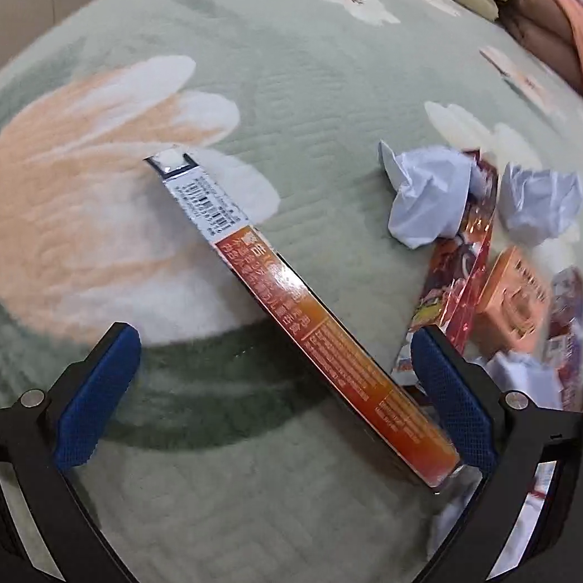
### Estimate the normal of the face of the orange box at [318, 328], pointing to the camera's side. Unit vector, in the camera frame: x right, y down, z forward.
x=0.22, y=-0.33, z=-0.92

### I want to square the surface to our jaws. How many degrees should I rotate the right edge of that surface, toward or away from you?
turn it 9 degrees toward me

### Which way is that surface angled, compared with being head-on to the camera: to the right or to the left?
to the right

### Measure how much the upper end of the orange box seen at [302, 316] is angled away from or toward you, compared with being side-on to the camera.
4 degrees away from me

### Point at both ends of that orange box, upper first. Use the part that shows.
[160, 147] and [450, 475]

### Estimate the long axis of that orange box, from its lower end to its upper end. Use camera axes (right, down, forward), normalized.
x=-0.65, y=-0.75, z=0.12

